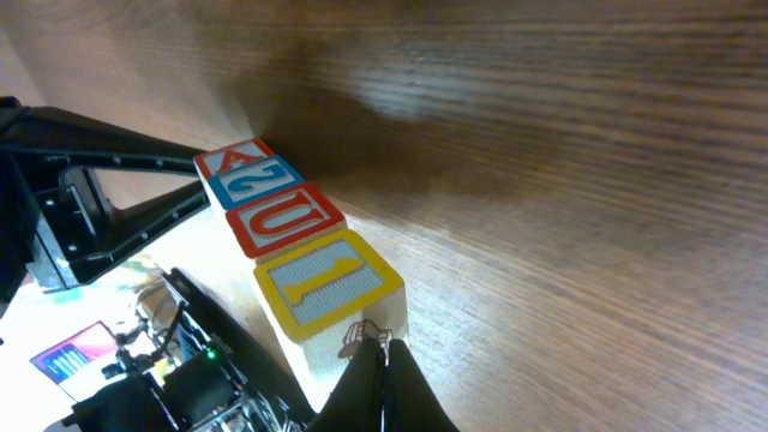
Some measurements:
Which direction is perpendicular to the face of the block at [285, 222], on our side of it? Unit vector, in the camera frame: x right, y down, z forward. (-0.05, -0.83, -0.55)
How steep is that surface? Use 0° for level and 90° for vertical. 88 degrees.
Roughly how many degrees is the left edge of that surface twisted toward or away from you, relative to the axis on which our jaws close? Away by 3 degrees.
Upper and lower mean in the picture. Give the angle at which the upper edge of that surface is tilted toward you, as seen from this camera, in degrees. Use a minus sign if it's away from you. -57
